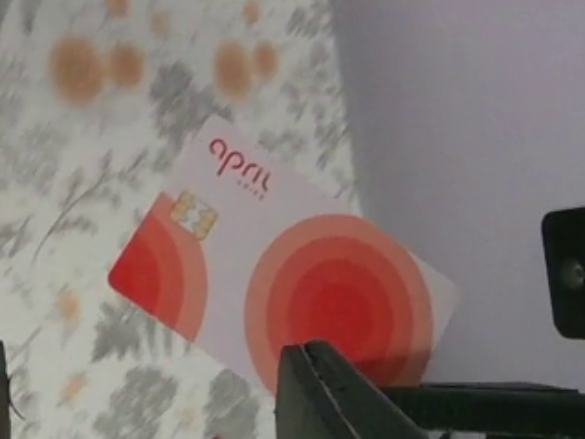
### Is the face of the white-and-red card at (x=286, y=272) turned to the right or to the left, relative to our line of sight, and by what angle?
23° right

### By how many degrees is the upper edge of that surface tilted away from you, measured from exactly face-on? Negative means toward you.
2

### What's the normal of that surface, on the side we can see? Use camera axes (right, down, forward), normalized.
[0.39, -0.09, -0.92]

